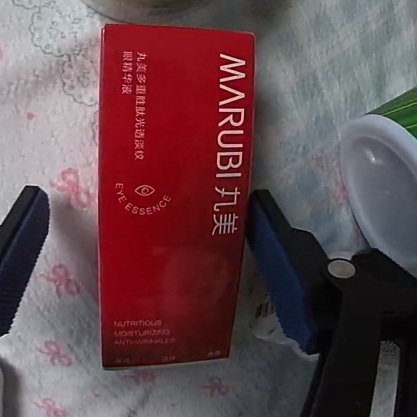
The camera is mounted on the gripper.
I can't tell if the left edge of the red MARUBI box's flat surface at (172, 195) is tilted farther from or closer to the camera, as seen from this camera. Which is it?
closer to the camera
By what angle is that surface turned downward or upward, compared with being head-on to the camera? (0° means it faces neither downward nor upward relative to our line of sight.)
downward by 16 degrees
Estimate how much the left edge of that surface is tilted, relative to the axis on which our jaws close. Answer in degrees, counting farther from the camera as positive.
-8
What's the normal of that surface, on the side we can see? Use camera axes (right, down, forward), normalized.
[0.30, 0.30, -0.90]
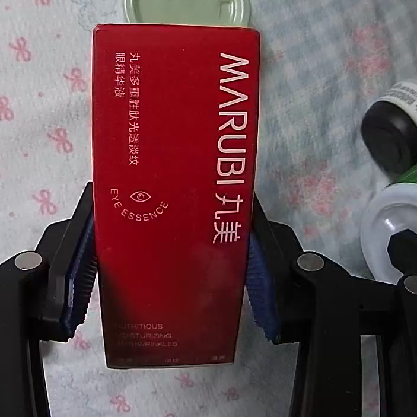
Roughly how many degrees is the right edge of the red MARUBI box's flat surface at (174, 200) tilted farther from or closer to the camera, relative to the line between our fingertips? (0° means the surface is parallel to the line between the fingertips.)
farther from the camera by 1 degree
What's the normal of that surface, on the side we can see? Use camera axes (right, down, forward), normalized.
[0.13, 0.36, -0.92]
